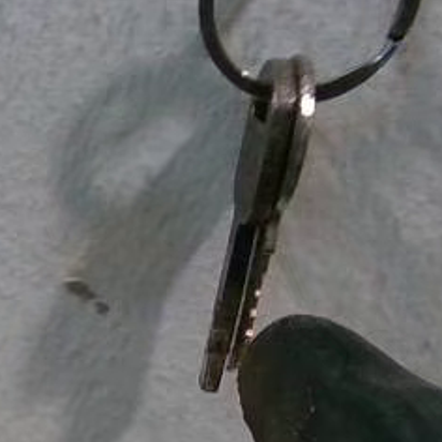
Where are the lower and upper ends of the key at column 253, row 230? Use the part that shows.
column 213, row 392 and column 296, row 56
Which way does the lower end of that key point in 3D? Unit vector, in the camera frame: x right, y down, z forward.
x=-0.17, y=0.88, z=0.45
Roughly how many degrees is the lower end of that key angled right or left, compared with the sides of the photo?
Left by 14°.
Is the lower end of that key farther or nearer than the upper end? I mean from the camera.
Farther.
